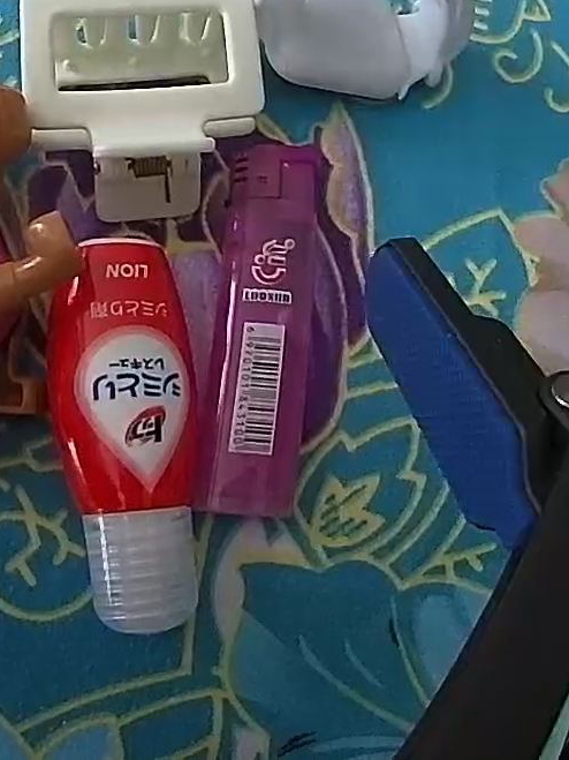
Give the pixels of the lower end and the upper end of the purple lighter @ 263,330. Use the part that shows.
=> 242,515 and 274,143
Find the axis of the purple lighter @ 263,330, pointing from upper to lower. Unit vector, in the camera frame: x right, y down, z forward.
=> x=-0.06, y=0.98, z=-0.18
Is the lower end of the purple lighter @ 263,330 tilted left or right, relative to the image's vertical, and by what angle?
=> left by 5 degrees
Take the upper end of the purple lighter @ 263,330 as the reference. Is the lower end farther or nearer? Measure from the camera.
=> nearer
